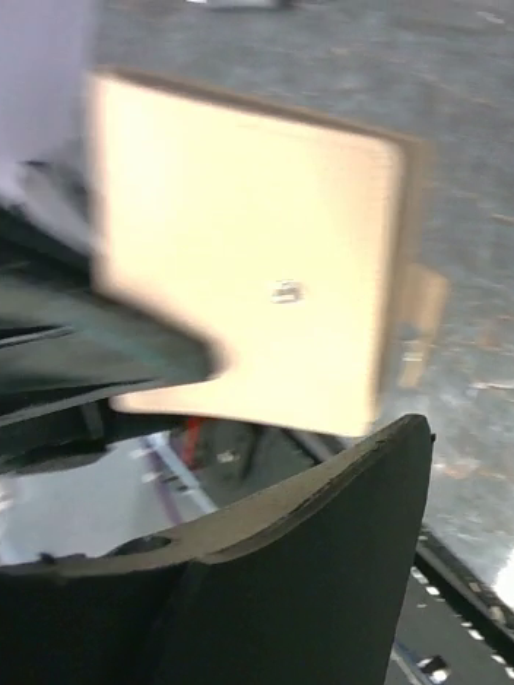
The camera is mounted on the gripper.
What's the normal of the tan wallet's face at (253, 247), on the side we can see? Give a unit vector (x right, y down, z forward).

x=-0.28, y=0.56, z=-0.78

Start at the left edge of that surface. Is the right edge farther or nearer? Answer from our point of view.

Nearer

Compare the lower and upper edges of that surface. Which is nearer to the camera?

Upper

